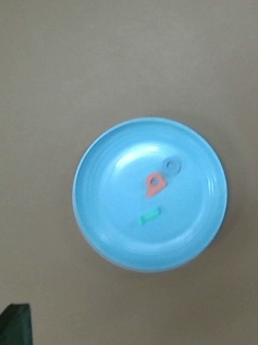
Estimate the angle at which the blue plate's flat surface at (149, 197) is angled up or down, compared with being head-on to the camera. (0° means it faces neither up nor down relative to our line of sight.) down by 8°
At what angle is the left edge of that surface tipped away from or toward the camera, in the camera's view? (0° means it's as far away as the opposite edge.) away by 3°
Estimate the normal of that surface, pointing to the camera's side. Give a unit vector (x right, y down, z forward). x=-0.09, y=0.08, z=-0.99
